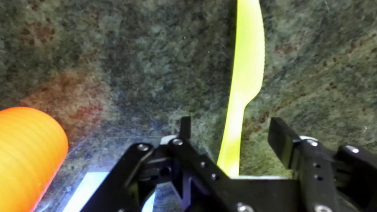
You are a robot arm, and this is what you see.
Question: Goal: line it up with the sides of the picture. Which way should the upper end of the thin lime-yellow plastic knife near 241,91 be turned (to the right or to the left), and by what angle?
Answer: turn it 10 degrees left

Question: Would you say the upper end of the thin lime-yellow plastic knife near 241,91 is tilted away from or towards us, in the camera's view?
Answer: towards

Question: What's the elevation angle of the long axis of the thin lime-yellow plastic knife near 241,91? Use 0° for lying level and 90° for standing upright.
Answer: 0 degrees

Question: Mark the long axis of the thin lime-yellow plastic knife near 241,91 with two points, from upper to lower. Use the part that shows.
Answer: 258,0 and 226,175

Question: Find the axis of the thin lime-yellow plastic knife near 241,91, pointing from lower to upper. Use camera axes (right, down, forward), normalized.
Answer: [0.08, -0.93, -0.37]

